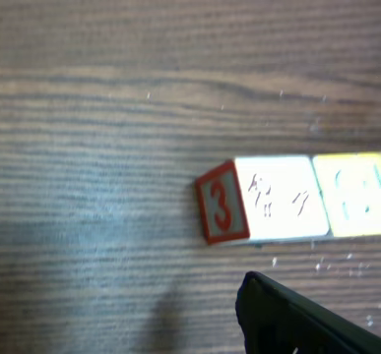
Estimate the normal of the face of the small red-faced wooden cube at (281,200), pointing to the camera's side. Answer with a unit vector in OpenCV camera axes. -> [0.42, -0.25, -0.87]
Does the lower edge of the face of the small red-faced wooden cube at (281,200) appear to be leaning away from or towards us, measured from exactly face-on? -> towards us
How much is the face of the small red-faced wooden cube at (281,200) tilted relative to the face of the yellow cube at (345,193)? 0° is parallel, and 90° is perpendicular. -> 2°
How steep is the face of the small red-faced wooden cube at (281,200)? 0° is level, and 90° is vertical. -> 2°
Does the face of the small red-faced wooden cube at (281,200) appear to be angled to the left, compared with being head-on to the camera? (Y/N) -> N
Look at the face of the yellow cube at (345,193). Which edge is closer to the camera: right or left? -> the left edge
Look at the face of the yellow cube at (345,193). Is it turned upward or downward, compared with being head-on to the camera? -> upward
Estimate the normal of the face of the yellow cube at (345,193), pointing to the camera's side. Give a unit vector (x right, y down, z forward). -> [0.44, -0.27, -0.86]
